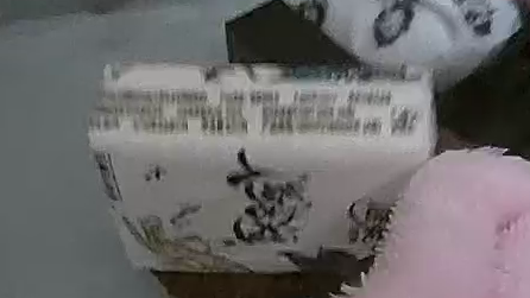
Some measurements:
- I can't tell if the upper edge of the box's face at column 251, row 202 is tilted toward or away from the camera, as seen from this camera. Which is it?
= Toward.
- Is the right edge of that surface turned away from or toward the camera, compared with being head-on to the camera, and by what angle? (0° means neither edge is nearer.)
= 8 deg toward.
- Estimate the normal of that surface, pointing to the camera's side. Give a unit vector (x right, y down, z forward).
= x=-0.09, y=0.69, z=-0.72
